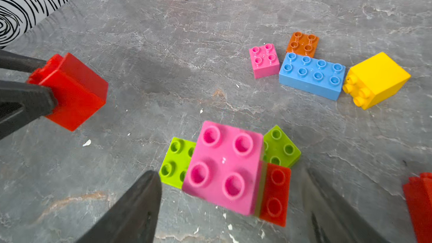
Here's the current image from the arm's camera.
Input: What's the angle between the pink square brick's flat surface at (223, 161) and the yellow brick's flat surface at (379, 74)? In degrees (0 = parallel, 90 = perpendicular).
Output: 4°.
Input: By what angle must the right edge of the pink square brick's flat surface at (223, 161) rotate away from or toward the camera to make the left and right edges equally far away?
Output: Turn it 12° away from the camera.
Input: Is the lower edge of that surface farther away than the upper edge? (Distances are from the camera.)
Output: No.
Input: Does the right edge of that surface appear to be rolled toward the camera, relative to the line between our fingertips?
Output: Yes.
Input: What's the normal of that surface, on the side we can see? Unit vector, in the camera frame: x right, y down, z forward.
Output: (-0.23, -0.33, -0.92)
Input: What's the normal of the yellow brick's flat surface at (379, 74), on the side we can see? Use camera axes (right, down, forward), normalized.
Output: (-0.27, -0.38, -0.89)
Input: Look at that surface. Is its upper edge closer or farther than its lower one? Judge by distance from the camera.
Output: Farther.
